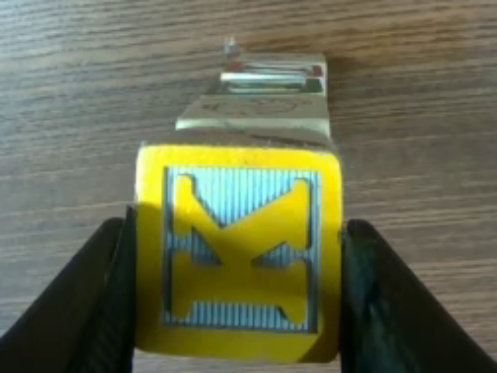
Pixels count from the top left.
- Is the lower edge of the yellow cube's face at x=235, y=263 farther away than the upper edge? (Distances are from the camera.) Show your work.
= Normal (right, down, forward): (-0.08, 0.21, -0.97)
Result: Yes.
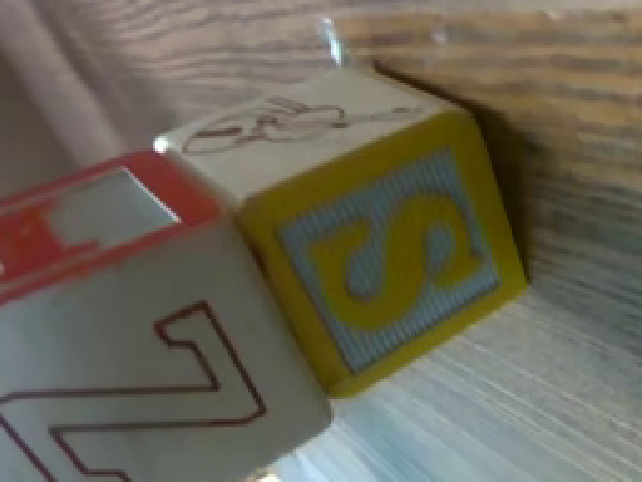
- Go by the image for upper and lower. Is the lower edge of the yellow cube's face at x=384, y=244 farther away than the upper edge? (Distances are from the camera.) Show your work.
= Normal (right, down, forward): (0.28, 0.30, -0.91)
Result: Yes.
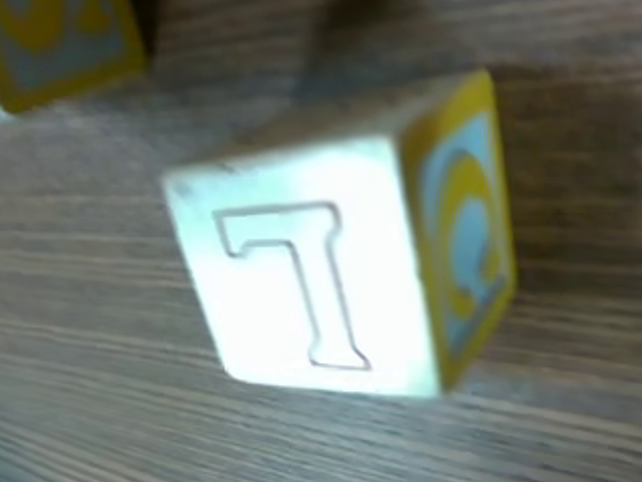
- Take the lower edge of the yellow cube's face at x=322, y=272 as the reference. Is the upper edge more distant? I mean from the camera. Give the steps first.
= Normal (right, down, forward): (-0.46, 0.39, -0.80)
Result: No.
